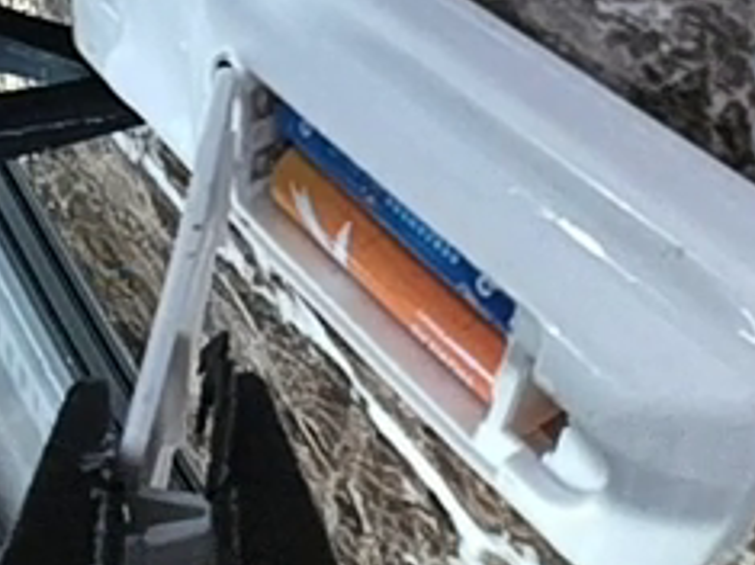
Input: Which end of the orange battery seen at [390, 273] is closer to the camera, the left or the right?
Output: The right end.
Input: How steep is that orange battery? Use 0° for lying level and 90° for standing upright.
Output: 1°.
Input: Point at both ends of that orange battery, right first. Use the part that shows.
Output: [508, 380] and [274, 165]
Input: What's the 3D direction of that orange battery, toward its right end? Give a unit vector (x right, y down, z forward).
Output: x=0.64, y=0.61, z=-0.47
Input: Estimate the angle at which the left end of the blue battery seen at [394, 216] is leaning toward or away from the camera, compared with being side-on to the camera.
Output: Away from the camera by 29°.
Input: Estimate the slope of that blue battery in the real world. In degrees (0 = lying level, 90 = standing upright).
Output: 1°.
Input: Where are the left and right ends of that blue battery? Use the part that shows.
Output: [275, 110] and [515, 321]
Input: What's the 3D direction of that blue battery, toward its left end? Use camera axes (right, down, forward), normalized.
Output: x=-0.65, y=-0.62, z=0.44
